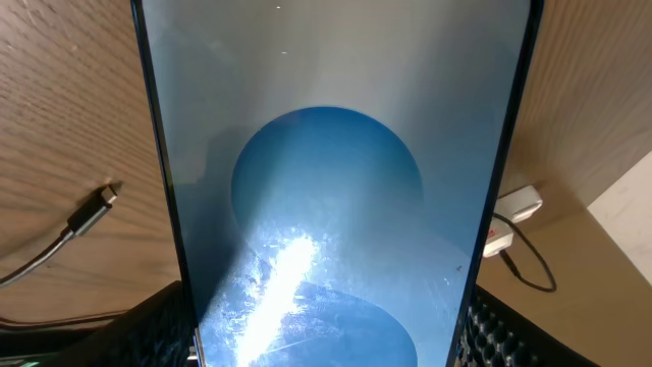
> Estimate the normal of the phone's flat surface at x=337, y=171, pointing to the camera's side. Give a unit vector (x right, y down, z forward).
(-0.04, 0.36, -0.93)
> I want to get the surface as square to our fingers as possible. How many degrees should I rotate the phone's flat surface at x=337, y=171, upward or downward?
Turn it 5 degrees down.
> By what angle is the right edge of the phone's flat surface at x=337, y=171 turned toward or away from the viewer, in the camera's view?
0 degrees.
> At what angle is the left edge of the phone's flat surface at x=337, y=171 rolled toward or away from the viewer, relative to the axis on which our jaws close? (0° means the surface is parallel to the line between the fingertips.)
2 degrees away.
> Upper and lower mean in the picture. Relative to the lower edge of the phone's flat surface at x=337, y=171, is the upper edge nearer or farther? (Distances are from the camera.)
Nearer.
